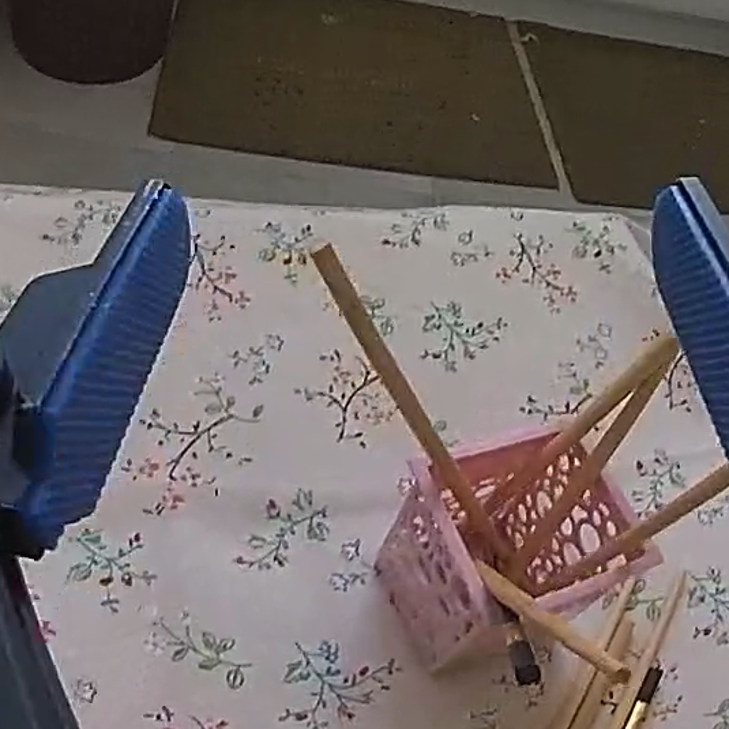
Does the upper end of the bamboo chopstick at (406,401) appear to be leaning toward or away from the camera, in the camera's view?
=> toward the camera
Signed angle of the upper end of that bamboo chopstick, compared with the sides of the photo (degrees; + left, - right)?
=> 31
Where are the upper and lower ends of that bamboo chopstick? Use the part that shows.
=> (317,247) and (501,551)
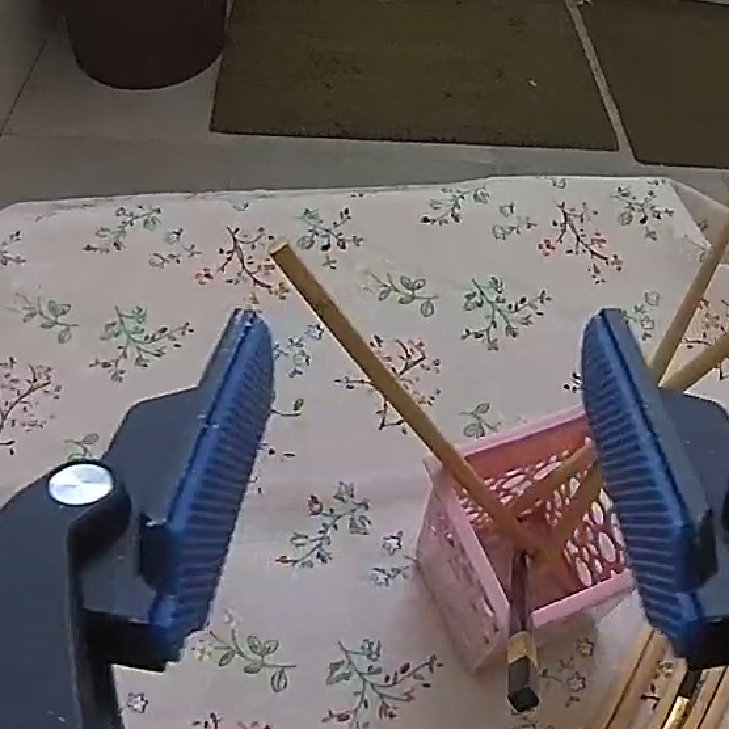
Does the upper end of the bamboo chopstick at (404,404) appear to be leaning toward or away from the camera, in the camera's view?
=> toward the camera
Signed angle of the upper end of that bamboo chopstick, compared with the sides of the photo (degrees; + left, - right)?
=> 40
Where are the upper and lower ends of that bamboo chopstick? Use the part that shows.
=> (278,246) and (537,556)
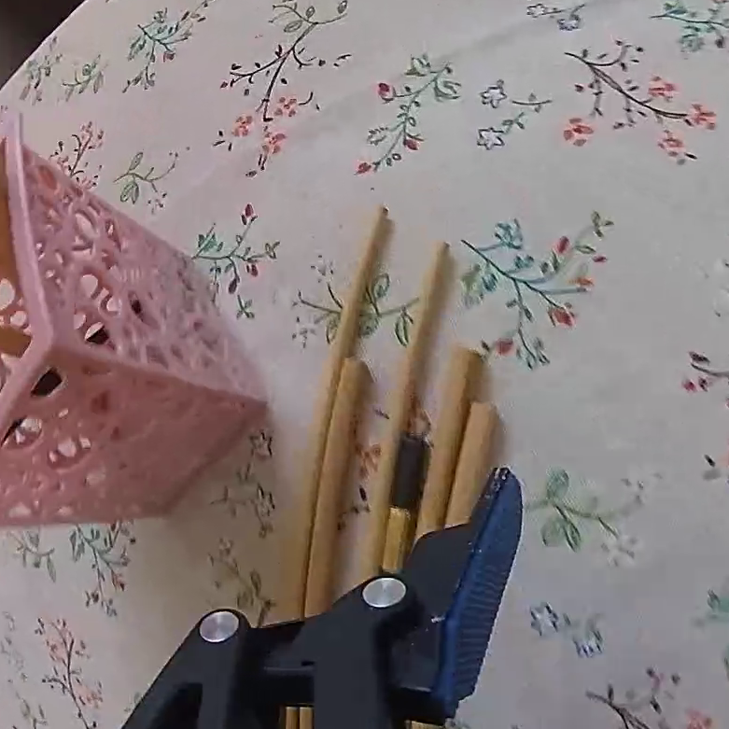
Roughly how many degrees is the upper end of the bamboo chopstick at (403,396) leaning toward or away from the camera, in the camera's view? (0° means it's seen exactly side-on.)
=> away from the camera by 3°
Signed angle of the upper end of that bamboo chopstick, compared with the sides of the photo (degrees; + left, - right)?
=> -14
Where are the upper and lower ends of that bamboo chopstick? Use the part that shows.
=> (447,244) and (369,550)
